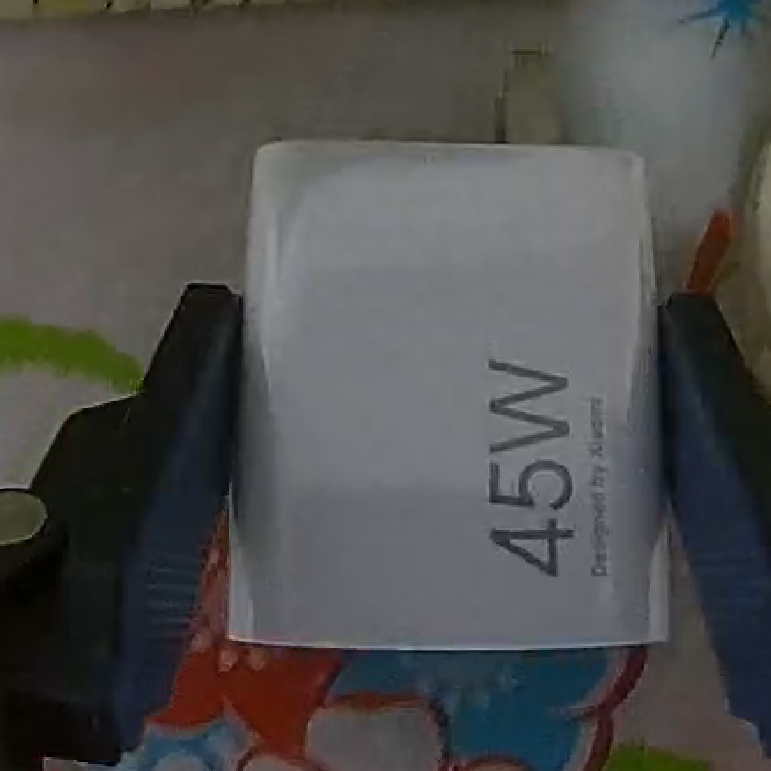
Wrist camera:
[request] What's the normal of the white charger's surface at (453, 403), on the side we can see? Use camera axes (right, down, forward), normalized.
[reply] [-0.07, -0.17, -0.98]
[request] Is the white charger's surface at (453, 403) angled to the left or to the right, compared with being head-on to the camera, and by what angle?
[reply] left by 1 deg
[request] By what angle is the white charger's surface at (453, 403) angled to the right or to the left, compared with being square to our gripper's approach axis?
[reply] left by 3 deg
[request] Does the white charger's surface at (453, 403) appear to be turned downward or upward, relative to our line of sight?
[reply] up
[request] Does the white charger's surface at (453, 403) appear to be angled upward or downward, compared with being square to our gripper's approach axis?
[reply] up
